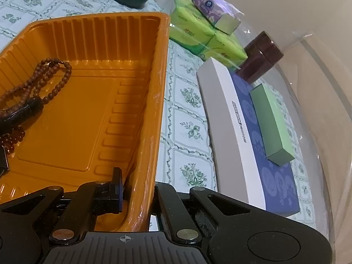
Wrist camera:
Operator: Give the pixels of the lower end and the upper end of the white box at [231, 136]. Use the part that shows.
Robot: [245, 214] and [207, 59]
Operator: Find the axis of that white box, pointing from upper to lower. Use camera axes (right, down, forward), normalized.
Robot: (0.09, 0.84, -0.54)
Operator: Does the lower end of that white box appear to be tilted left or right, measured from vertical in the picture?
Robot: right
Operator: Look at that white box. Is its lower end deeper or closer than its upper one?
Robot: closer
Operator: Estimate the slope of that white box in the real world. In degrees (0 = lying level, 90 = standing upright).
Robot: 0 deg
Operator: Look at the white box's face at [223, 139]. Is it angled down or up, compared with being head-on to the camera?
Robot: up
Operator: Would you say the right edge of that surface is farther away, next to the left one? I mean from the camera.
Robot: no
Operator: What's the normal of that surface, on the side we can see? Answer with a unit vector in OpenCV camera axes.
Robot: (-0.69, -0.34, -0.64)
